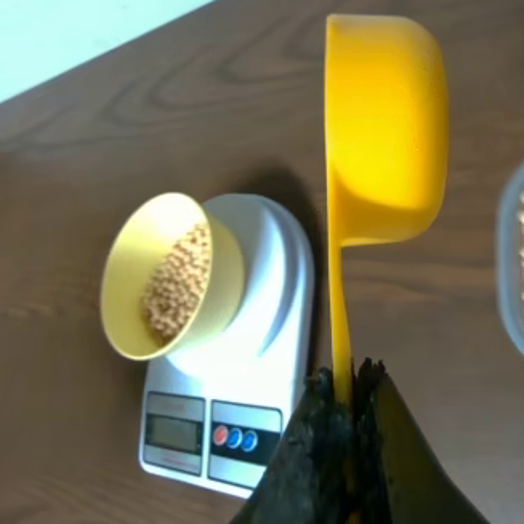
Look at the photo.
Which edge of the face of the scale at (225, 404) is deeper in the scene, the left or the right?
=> left
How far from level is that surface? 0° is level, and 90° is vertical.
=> 8 degrees
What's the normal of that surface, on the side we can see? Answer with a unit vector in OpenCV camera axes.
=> [-0.65, -0.12, -0.75]
